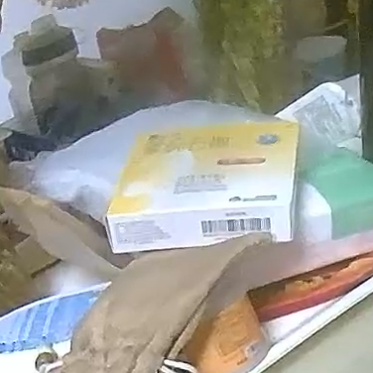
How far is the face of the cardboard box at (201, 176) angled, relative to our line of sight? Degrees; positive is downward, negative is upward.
-58

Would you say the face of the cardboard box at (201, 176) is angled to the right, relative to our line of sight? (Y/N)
N

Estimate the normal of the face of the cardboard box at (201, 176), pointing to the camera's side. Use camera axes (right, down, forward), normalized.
[-0.13, -0.83, -0.54]

